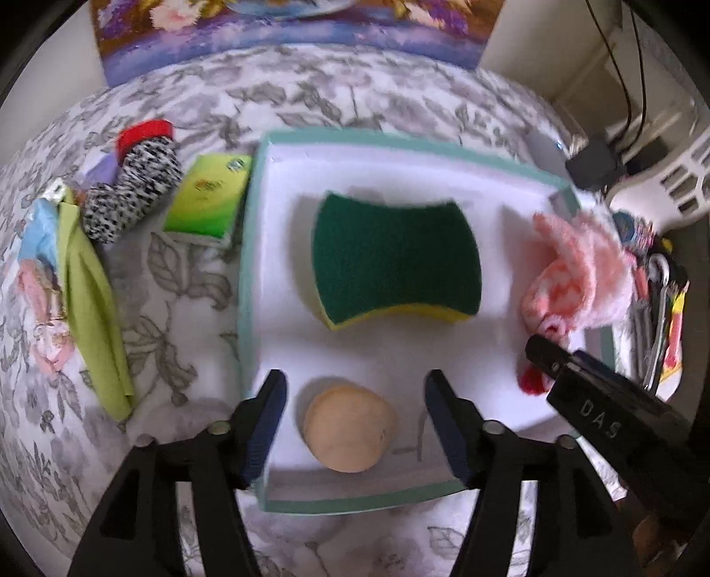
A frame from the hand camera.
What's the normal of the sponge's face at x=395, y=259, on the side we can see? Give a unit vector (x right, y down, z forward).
x=0.13, y=-0.25, z=-0.96
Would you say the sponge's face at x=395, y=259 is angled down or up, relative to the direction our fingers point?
Up
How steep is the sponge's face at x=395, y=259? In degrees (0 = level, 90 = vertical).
2 degrees
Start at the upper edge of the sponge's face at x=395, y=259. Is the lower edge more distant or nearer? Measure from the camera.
Nearer
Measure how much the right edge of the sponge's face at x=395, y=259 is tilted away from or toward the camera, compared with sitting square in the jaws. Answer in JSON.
{"direction": "away", "degrees": 7}
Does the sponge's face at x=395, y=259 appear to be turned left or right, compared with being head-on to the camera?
Right
